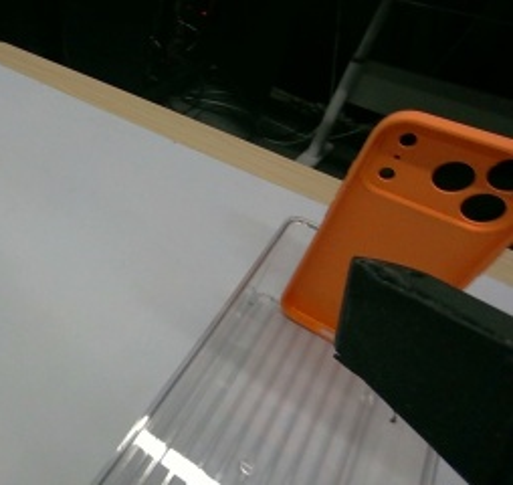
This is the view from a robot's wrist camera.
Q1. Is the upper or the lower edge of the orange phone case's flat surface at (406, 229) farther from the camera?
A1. the lower edge

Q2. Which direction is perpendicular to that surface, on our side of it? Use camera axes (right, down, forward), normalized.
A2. x=-0.35, y=0.42, z=-0.84

